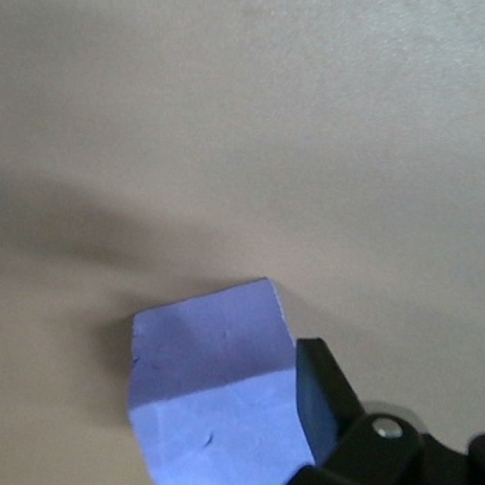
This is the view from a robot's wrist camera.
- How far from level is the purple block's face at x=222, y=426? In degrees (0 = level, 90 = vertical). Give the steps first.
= Normal (right, down, forward): [0.11, 0.38, -0.92]
Up: [0.14, 0.40, -0.91]
Result: 2 degrees
